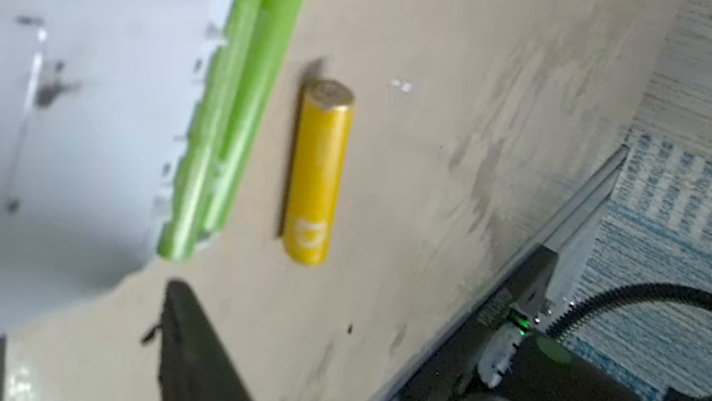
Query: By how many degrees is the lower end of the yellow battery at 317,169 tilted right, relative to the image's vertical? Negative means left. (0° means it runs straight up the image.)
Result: -7
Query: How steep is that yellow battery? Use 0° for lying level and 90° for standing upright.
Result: 3 deg
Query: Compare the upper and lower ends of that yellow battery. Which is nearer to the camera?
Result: the upper end
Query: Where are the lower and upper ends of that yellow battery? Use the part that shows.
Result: 305,264 and 328,79
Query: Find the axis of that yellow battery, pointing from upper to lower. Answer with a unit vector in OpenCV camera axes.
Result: (-0.17, 0.79, 0.59)
